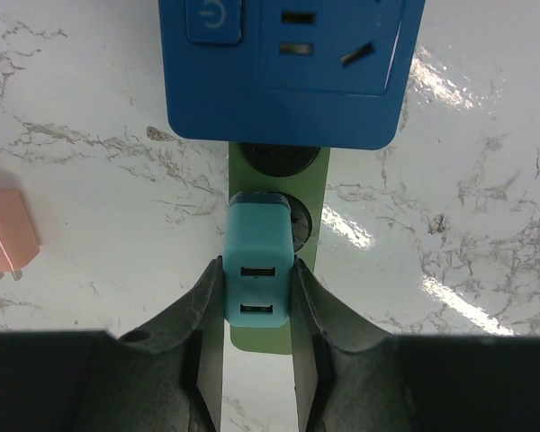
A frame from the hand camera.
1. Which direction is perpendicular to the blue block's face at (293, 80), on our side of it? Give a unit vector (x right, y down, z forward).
[-0.04, 0.49, -0.87]
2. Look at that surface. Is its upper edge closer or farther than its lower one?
closer
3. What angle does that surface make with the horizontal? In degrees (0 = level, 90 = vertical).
1°
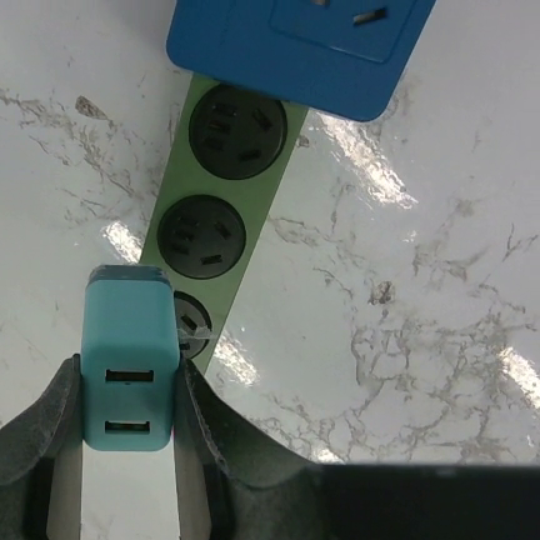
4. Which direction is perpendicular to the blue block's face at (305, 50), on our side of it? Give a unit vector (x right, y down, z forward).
[0.11, 0.36, -0.92]
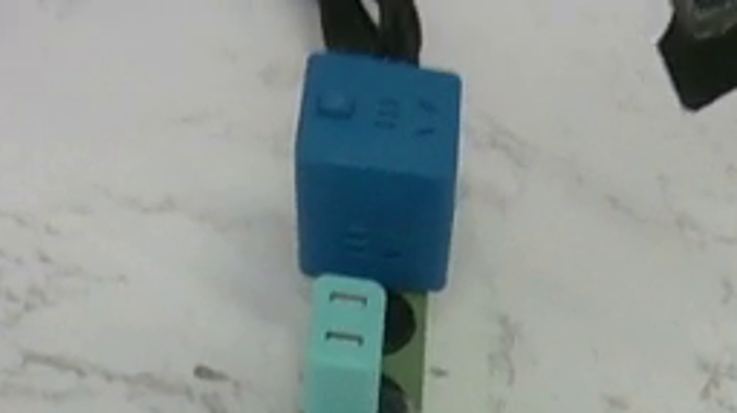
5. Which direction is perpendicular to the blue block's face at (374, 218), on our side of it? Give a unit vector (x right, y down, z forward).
[-0.09, 0.67, -0.74]
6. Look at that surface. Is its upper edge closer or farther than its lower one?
closer
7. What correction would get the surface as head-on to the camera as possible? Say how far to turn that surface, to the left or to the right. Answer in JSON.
{"turn": "right", "degrees": 7}
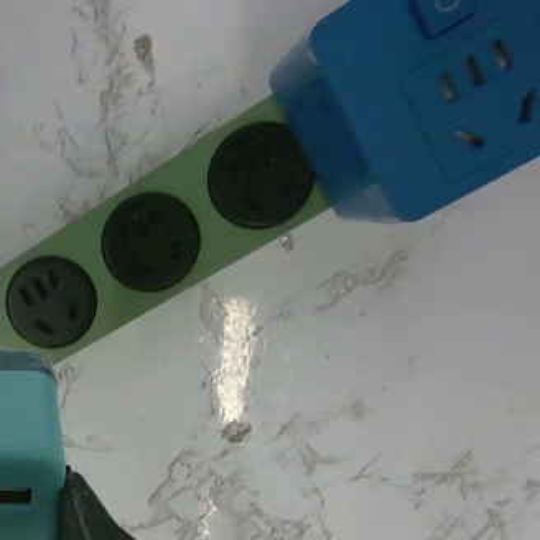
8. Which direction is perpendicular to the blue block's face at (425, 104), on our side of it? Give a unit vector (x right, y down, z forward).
[0.16, 0.11, -0.98]
